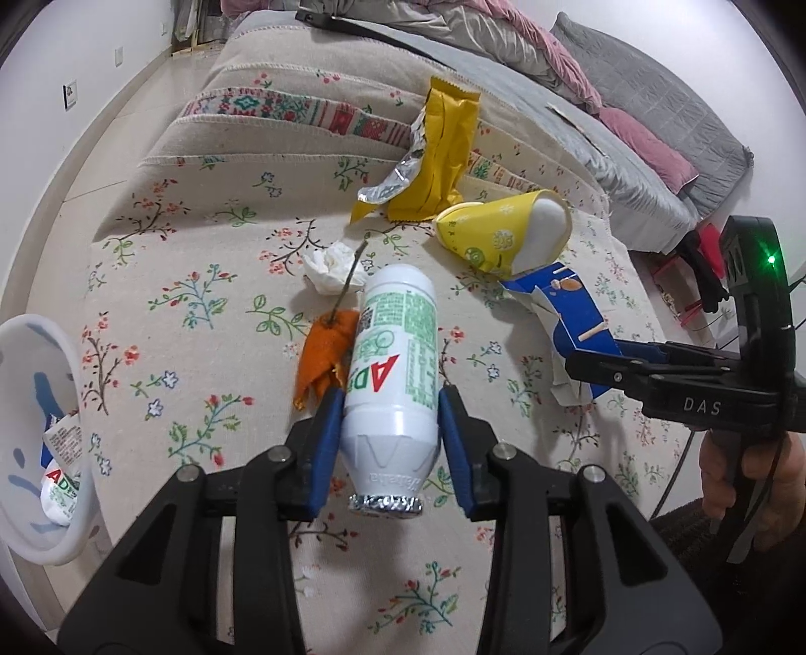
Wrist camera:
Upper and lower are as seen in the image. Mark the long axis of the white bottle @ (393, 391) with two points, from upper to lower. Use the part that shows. (400, 264) and (385, 516)
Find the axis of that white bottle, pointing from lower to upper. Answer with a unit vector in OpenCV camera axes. (0.04, -0.81, 0.59)
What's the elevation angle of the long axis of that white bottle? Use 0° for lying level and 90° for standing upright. 6 deg
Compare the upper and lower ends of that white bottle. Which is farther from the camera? upper
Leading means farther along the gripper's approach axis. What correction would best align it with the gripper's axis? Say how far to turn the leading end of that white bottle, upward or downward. turn it down by 37 deg
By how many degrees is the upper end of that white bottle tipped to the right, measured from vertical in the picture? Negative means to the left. 4
